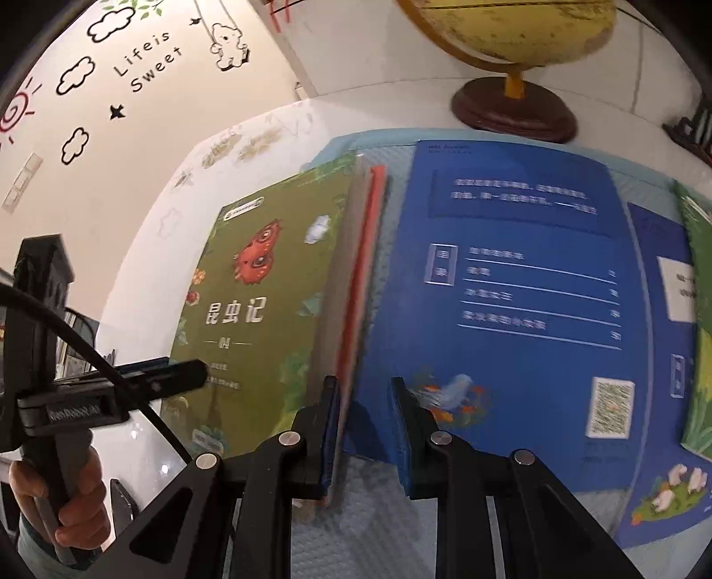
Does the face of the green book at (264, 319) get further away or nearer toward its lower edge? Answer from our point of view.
Nearer.
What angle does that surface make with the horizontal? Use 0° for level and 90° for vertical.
5°.
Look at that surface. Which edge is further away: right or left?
The left edge.
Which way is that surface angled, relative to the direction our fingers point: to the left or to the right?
To the left.
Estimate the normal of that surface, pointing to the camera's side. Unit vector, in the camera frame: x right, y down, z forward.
[-0.41, -0.42, -0.81]
